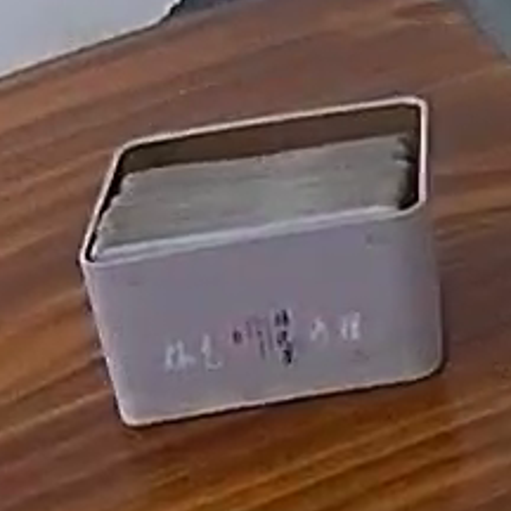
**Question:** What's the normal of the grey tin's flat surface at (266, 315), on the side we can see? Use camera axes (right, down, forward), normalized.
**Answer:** [-0.08, 0.49, -0.87]

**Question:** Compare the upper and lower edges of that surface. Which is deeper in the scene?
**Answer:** lower

